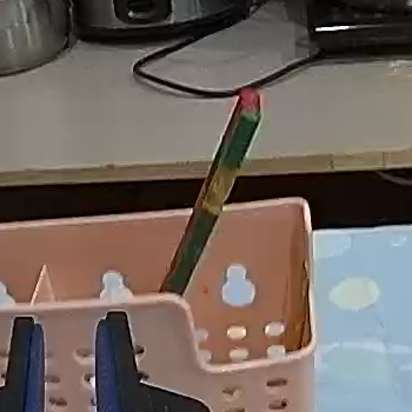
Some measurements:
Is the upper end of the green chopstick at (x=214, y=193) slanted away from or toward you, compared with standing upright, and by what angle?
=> Toward me by 5°
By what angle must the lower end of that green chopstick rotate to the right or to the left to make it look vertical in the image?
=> Turn it to the right by 23°
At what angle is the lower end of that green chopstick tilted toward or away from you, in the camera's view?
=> Away from me by 30°
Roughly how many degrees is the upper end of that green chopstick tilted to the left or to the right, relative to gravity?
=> To the right by 27°
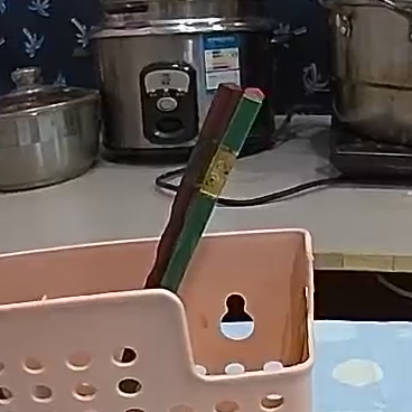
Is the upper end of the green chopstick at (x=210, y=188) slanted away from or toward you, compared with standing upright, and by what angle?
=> Toward me by 6°
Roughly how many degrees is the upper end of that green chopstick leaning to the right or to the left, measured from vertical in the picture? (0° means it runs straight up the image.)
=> To the right by 24°
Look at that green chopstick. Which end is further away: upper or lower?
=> The lower end
